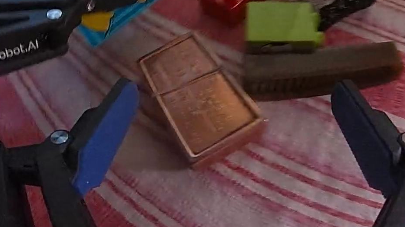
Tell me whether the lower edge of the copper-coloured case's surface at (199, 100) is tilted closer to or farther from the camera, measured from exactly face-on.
Closer
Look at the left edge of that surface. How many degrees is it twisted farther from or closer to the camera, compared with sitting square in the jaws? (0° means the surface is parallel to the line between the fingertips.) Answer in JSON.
{"direction": "farther", "degrees": 4}
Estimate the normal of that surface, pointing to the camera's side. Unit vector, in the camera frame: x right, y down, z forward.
(-0.15, -0.42, -0.89)
